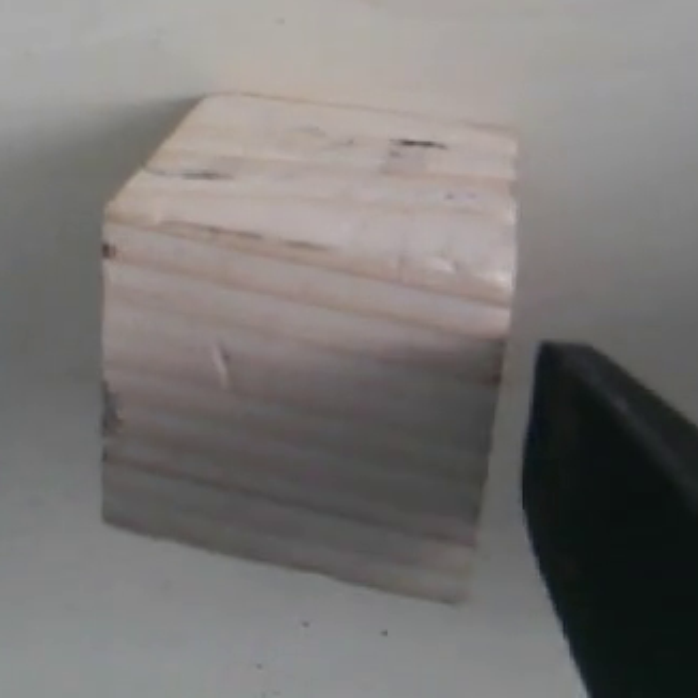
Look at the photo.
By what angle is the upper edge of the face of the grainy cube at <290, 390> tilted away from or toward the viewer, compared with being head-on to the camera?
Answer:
toward by 32 degrees
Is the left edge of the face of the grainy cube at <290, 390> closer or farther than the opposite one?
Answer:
farther
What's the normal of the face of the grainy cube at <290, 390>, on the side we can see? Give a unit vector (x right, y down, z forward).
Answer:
(-0.15, 0.49, -0.86)
